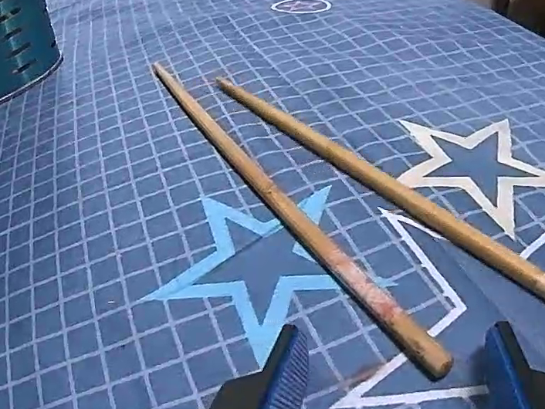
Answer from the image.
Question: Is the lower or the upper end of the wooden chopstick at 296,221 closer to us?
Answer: Lower.

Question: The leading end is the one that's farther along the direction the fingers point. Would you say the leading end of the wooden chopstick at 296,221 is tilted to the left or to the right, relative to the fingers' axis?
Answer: Left.

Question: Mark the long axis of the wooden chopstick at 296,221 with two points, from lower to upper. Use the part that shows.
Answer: 447,372 and 153,64

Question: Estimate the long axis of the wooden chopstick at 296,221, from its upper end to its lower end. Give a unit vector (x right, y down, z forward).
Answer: [0.50, 0.53, -0.69]

